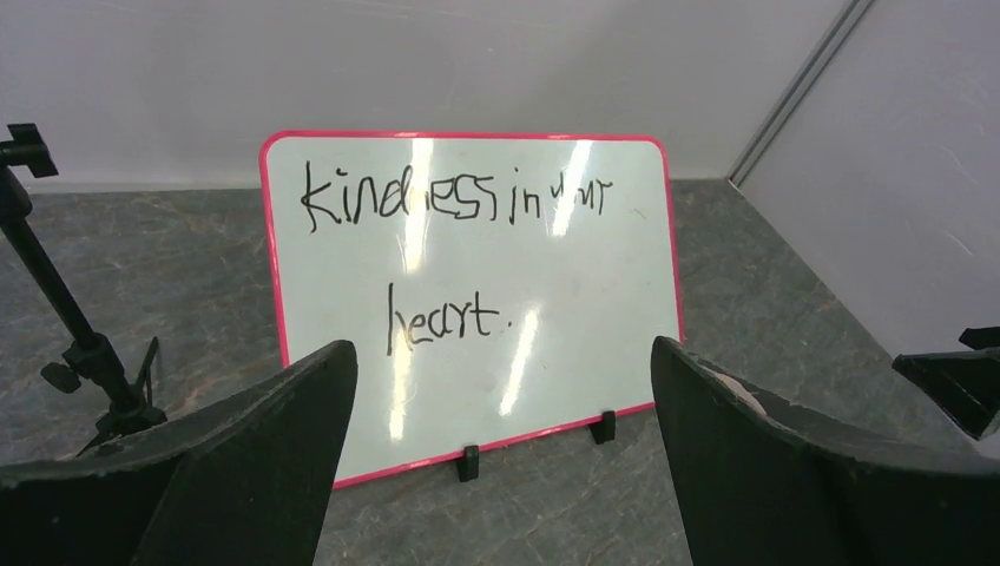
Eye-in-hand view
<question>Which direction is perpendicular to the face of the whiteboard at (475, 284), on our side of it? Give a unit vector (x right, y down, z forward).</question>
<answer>(0.39, -0.02, -0.92)</answer>
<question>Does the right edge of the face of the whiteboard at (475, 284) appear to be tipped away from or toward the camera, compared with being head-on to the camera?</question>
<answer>away</answer>
